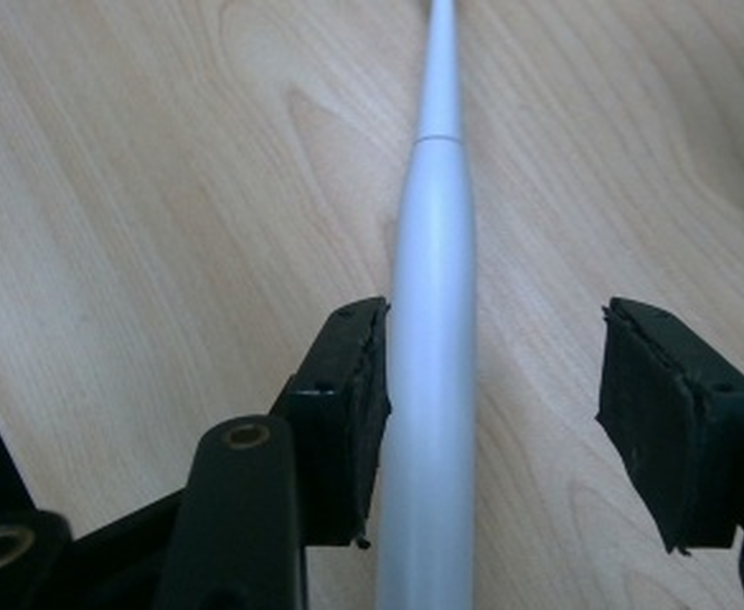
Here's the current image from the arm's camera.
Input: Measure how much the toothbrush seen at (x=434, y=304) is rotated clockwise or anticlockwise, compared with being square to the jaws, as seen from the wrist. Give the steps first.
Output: Ends: upper (x=442, y=0); lower (x=425, y=609)
Axis, lower to upper (right, down, forward): [0.06, -0.96, 0.27]
Fingers: [0.13, -0.31, 0.94]
Result: 1 deg clockwise
